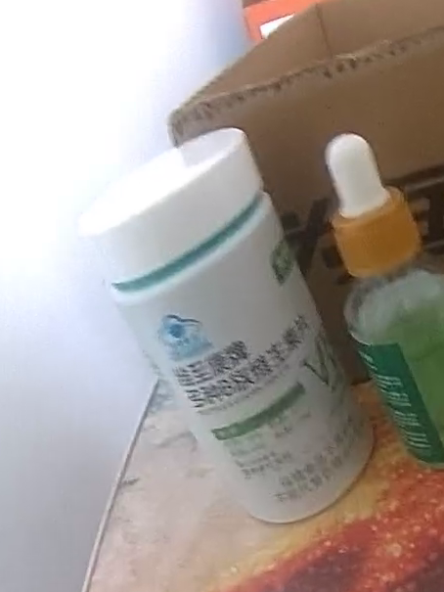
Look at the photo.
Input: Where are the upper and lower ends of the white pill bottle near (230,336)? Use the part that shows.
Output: (153,159) and (327,506)
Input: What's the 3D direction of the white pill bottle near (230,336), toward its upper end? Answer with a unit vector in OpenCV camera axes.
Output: (-0.45, -0.83, -0.34)
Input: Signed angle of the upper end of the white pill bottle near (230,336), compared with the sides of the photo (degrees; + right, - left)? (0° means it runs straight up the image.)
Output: -27
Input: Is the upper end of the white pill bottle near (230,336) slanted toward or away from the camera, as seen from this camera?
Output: toward the camera
